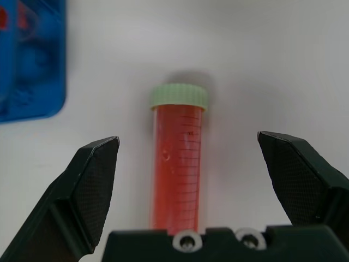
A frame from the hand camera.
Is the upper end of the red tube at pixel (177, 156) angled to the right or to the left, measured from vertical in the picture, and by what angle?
Right by 1 deg.
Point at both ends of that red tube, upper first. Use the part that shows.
(179, 83) and (175, 234)
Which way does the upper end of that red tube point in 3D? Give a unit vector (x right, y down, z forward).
x=0.03, y=-1.00, z=0.06
